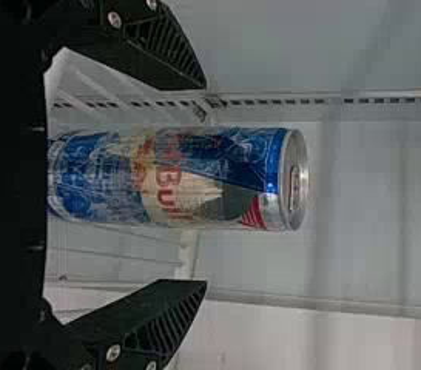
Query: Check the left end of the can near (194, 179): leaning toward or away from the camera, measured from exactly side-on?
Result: away from the camera
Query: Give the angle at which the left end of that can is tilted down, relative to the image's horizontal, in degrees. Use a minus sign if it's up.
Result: 0
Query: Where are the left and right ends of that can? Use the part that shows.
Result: (48, 178) and (307, 179)
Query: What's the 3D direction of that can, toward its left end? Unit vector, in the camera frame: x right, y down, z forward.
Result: x=-0.89, y=-0.01, z=0.45
